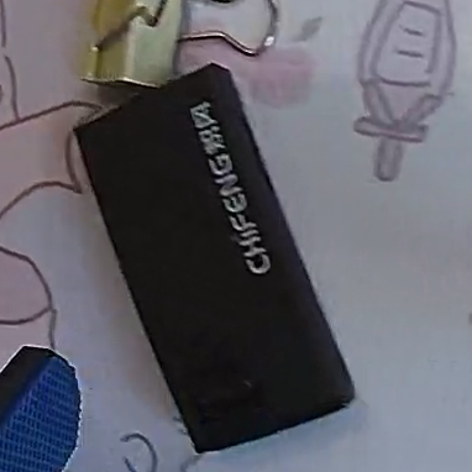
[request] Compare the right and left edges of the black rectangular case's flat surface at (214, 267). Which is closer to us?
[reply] Right
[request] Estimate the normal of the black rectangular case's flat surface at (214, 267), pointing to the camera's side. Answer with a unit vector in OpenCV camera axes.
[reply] [-0.28, 0.06, -0.96]
